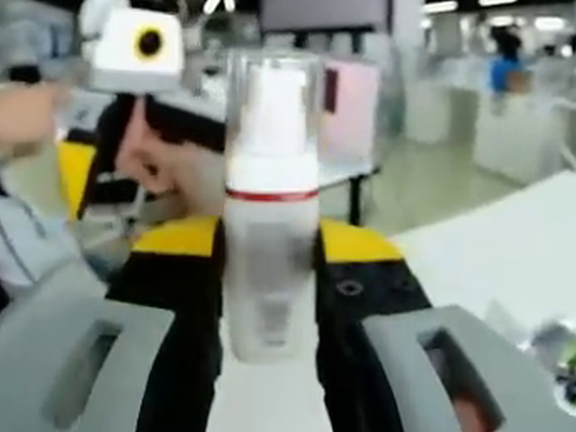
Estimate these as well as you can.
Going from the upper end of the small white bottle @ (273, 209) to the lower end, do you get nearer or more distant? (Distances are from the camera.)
More distant.
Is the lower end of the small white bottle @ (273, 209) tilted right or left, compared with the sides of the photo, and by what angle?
Left by 1 degree.
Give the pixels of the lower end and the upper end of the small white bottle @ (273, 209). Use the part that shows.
(270, 363) and (276, 52)
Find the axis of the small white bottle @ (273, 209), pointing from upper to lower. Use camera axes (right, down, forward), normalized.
x=-0.03, y=0.91, z=0.42
